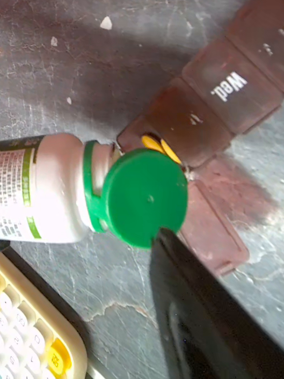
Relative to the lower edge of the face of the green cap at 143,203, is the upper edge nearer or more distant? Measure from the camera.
nearer
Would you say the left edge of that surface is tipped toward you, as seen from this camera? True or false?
true
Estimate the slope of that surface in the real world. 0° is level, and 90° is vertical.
53°
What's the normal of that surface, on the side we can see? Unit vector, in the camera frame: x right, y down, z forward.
[0.41, 0.26, -0.88]
